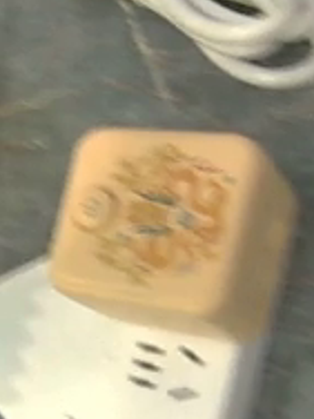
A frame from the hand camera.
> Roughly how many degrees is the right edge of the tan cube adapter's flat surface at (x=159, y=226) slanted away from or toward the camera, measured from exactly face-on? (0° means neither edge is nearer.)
18° toward the camera
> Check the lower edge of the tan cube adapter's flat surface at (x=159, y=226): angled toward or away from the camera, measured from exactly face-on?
toward the camera
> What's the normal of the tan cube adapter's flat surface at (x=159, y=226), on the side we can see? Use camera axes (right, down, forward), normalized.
x=-0.31, y=-0.25, z=-0.92
